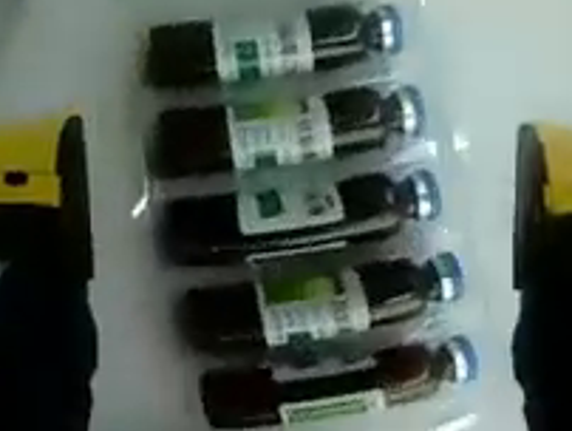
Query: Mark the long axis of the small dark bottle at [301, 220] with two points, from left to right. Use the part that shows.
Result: [161, 236] and [438, 190]
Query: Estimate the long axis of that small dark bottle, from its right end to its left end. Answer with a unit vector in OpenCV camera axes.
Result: (-0.98, 0.17, 0.06)
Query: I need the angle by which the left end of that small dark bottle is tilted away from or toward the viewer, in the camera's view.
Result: 2 degrees away
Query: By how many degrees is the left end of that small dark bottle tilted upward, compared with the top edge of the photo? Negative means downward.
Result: -9
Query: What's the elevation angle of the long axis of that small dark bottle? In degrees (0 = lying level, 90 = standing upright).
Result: 5 degrees
